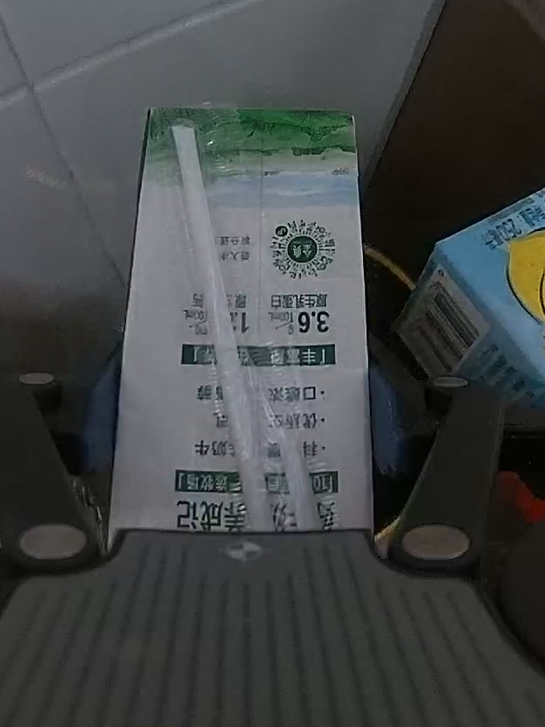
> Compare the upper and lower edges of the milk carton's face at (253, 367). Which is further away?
the upper edge
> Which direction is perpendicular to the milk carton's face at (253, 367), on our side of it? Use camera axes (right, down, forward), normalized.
[0.01, -0.33, -0.94]
